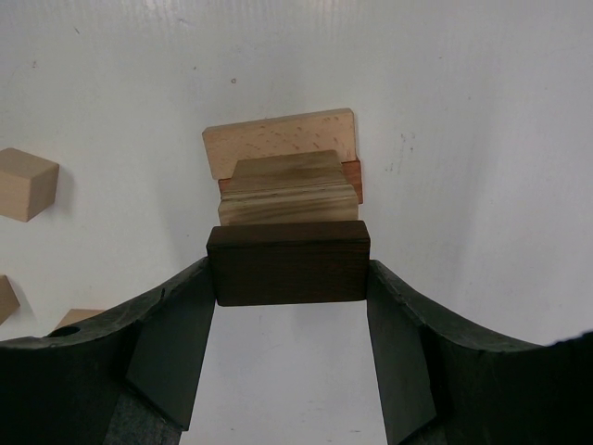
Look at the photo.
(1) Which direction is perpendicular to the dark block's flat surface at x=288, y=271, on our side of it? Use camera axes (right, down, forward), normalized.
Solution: (-0.01, 0.47, -0.88)
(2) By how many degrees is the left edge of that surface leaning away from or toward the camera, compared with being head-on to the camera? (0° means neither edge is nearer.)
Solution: 2 degrees away
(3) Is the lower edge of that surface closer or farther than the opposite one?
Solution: farther
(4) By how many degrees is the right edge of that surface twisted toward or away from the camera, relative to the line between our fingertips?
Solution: 1 degree away
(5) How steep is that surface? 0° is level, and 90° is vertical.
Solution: 2 degrees
